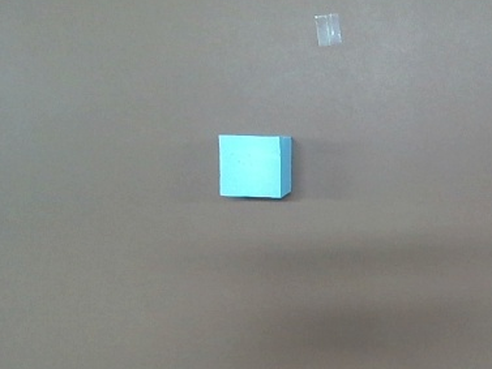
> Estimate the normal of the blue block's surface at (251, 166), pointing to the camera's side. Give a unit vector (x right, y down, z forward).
x=-0.24, y=0.15, z=-0.96
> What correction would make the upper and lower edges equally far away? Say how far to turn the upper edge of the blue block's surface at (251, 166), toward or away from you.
turn it 7 degrees away from me
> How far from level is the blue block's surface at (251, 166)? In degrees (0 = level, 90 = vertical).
2 degrees
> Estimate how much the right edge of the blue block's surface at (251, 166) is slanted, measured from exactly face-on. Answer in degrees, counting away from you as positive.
-13
